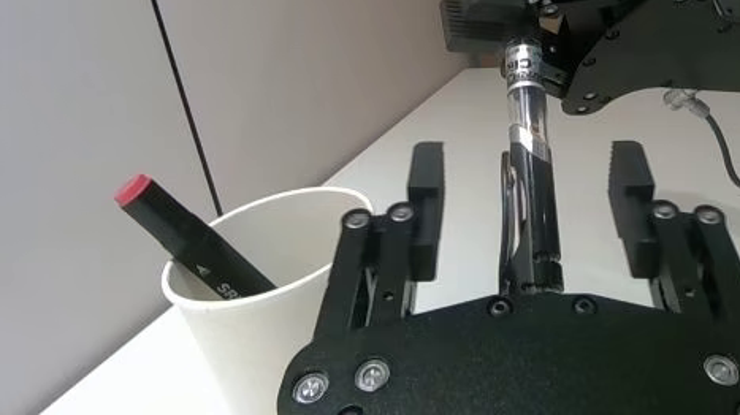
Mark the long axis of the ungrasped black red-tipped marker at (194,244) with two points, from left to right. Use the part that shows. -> (124,184) and (262,302)
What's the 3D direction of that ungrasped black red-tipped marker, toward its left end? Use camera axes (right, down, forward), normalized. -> (-0.65, -0.65, -0.39)
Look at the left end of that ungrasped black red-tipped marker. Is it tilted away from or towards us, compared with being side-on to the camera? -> towards
